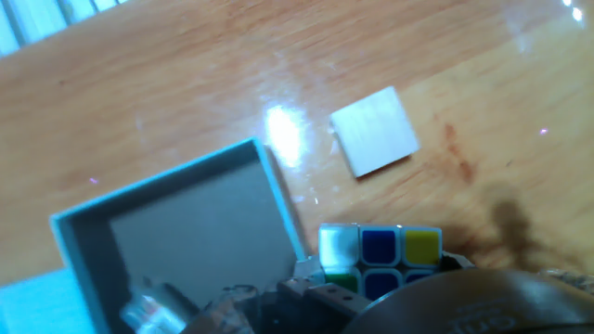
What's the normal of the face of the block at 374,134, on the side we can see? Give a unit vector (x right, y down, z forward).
(-0.06, -0.02, -1.00)
